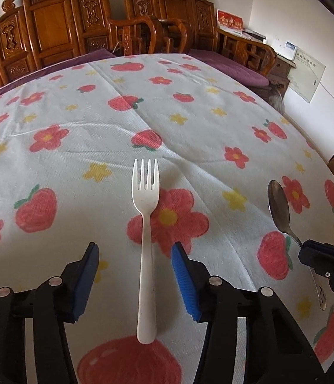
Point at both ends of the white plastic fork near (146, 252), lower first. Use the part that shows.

(146, 344) and (144, 158)

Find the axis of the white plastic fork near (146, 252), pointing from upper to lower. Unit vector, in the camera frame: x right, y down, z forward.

(0.08, 0.86, -0.50)

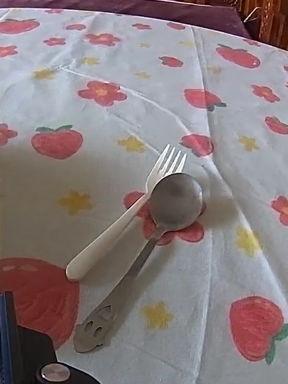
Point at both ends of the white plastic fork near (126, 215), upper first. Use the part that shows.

(179, 148) and (70, 281)

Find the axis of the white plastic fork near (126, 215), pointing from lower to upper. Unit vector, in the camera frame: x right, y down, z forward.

(0.47, -0.56, 0.68)

